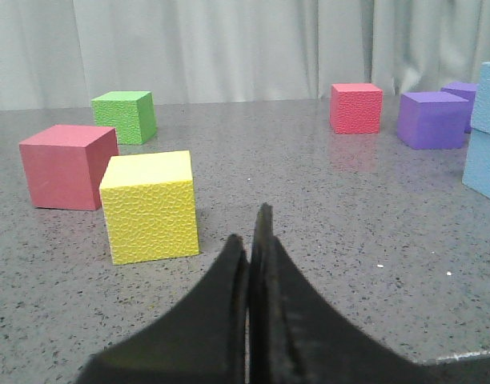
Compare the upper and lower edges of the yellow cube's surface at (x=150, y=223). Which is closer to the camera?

The upper edge

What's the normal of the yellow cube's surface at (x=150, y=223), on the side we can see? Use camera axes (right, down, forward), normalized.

[0.18, 0.41, -0.90]

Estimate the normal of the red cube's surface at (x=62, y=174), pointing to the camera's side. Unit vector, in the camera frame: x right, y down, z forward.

[-0.14, 0.42, -0.90]

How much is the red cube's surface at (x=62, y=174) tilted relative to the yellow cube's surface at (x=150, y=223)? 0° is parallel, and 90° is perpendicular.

18 deg

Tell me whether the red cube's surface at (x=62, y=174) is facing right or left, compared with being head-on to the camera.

Left

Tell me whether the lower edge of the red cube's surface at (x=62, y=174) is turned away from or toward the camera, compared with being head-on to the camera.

Away from the camera

